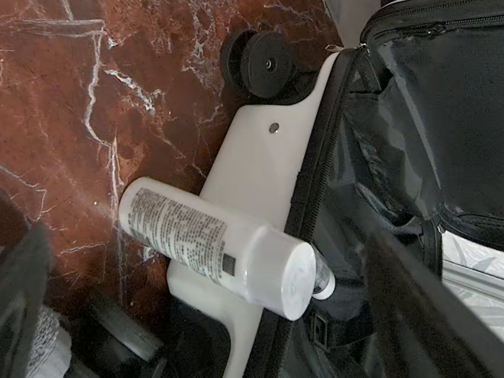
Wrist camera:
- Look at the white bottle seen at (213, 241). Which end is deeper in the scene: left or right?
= the left end
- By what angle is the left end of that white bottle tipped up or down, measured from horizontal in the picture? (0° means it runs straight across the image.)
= up by 27°
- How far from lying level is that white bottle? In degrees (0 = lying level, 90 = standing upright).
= 87°
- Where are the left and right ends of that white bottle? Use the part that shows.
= (123, 194) and (313, 293)
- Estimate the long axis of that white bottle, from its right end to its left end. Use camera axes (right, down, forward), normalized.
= x=-0.80, y=-0.24, z=0.55
